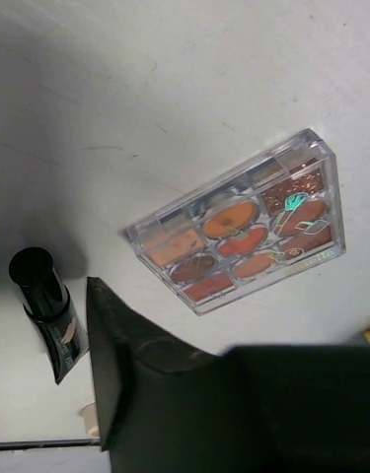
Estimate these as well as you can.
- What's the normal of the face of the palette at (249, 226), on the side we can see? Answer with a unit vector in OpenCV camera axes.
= [0.37, 0.73, -0.58]
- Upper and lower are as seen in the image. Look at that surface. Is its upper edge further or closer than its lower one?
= closer
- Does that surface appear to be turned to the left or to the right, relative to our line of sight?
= right
